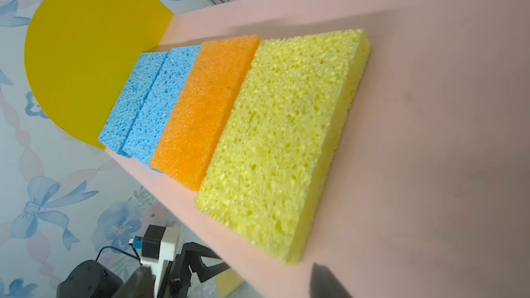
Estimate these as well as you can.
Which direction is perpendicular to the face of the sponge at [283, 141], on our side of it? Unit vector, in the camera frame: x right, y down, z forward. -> x=-0.55, y=-0.35, z=-0.76
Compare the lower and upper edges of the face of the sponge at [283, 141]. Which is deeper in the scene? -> upper
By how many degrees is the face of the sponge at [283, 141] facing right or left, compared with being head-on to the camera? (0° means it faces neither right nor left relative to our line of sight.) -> left by 33 deg
